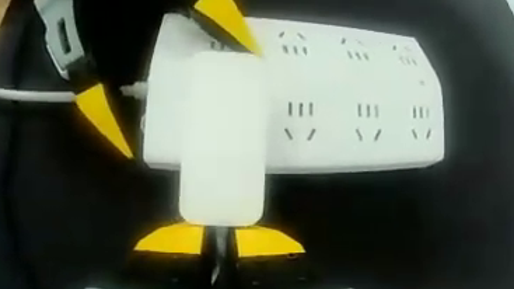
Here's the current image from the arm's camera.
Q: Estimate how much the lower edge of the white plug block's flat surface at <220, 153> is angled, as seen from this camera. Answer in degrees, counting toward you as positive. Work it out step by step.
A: Normal (right, down, forward): x=0.09, y=-0.03, z=-1.00
Result: 0
